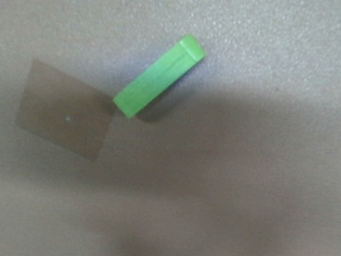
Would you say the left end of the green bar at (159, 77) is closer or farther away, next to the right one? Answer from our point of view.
farther away
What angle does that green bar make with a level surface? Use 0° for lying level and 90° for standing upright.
3°
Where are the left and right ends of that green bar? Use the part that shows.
(121, 110) and (198, 43)
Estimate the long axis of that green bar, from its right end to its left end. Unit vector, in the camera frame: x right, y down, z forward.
[-0.77, 0.61, 0.20]
